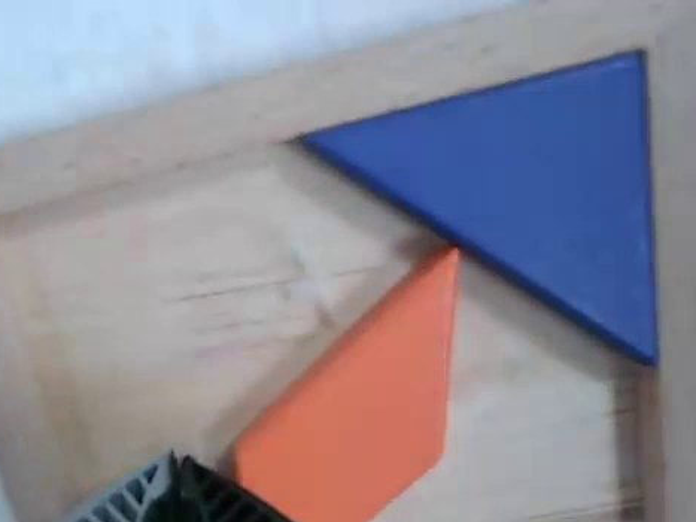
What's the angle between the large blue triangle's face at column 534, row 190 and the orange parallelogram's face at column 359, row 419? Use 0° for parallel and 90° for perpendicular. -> 3°
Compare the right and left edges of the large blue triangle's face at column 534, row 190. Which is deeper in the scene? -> the right edge
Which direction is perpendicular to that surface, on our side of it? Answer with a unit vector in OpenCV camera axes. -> (0.17, 0.13, -0.98)
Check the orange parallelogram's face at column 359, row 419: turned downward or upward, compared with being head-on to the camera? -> downward
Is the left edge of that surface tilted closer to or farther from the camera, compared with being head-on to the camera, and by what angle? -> closer to the camera by 14°
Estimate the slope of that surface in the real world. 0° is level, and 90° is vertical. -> 5°
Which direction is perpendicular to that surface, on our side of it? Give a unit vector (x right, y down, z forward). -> (0.21, 0.17, -0.96)
